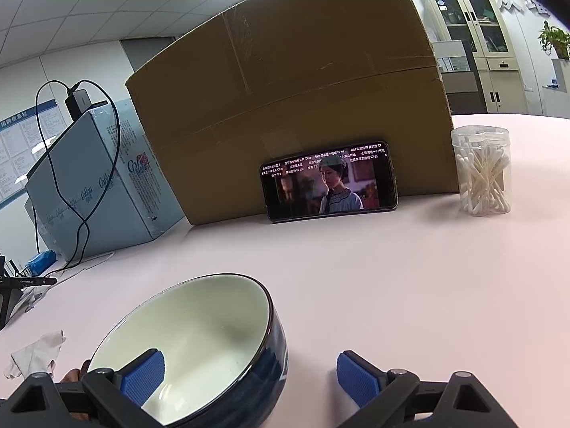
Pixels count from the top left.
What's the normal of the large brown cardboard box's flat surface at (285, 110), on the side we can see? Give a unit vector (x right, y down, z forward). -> (-0.38, 0.43, -0.82)
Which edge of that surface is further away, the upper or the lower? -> Lower.
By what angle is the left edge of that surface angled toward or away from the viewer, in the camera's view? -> Away by 22°.
